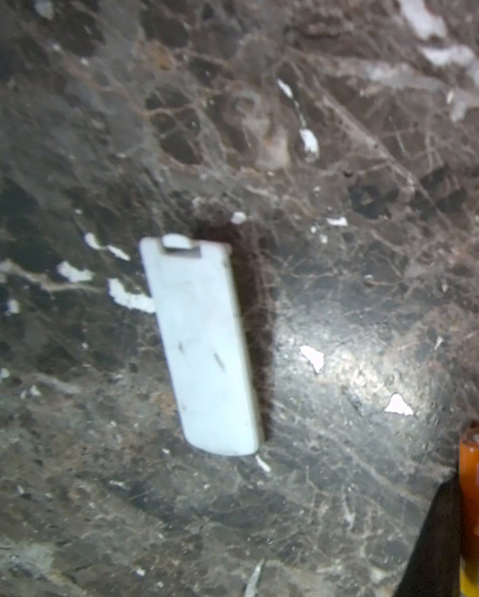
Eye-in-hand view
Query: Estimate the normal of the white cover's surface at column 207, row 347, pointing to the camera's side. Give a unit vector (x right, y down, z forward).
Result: [-0.65, 0.28, -0.71]
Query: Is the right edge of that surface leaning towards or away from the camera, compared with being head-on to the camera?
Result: Towards the camera
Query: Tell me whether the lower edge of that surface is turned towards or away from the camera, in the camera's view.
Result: Away from the camera
